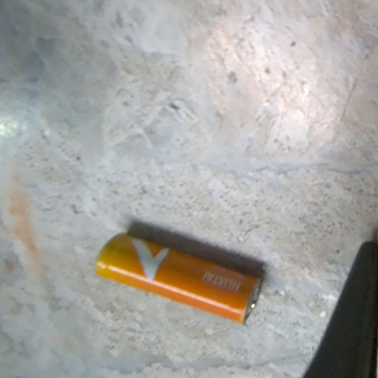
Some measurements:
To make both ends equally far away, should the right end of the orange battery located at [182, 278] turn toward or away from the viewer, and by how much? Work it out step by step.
Ends: right [254, 304]; left [102, 249]
Axis, left to right (right, down, forward): (0.84, 0.38, -0.38)
Result: turn it away from the viewer by 19 degrees
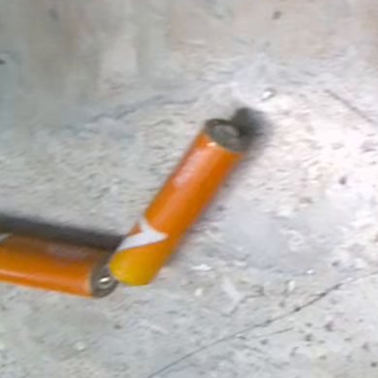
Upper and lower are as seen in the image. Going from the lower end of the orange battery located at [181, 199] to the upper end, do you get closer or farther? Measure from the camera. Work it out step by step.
Ends: upper [233, 124]; lower [124, 283]
Axis, lower to upper (right, down, forward): (0.42, -0.70, -0.58)
Result: closer
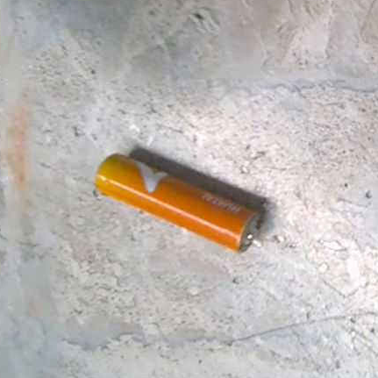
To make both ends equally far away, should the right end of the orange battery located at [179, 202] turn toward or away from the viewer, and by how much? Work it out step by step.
Ends: right [253, 236]; left [99, 166]
Axis, left to right (right, down, forward): (0.82, 0.39, -0.42)
Result: turn it away from the viewer by 25 degrees
